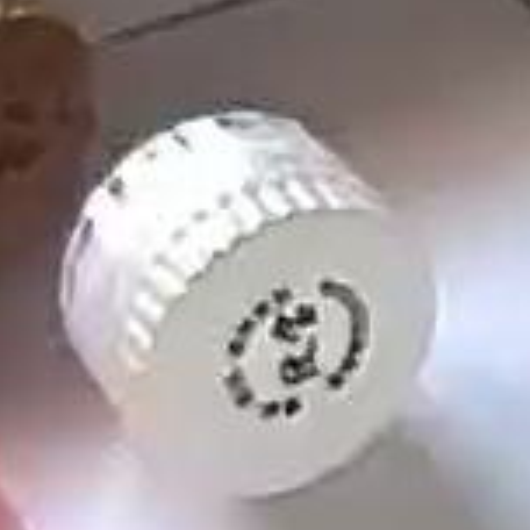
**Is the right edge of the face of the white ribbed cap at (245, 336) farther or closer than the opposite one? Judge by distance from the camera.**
farther

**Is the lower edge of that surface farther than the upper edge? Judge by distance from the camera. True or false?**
true

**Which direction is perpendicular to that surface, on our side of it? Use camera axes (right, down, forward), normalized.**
(0.40, 0.42, -0.81)

